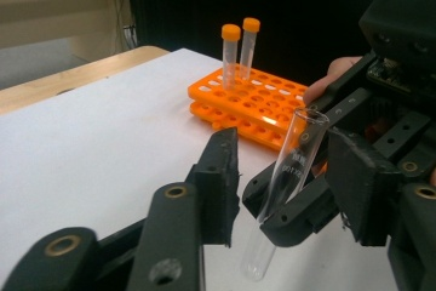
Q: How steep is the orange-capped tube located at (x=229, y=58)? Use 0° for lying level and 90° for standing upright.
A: 81°
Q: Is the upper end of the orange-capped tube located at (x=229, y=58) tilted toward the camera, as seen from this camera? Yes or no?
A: yes
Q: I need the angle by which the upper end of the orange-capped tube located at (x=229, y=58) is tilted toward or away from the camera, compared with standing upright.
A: 9° toward
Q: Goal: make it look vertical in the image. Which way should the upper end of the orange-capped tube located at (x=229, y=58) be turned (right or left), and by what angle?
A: turn it 3° left
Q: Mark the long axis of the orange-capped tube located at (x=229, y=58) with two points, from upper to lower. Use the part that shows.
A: (x=231, y=24) and (x=228, y=89)
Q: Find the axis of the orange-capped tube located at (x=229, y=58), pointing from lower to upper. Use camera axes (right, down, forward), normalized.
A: (0.01, -0.66, -0.75)
